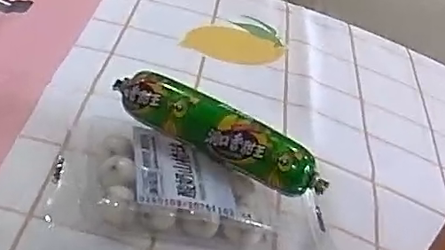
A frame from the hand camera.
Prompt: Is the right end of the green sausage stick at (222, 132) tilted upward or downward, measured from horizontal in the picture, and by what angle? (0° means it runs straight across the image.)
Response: Downward by 29 degrees.

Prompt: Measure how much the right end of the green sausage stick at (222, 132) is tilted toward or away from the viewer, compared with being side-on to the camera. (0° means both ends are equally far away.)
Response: Toward the viewer by 10 degrees.

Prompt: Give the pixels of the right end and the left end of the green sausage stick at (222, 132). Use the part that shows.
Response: (324, 192) and (116, 79)

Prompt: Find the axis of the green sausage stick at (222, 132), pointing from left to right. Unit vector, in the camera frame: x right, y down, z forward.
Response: x=0.88, y=0.45, z=-0.17

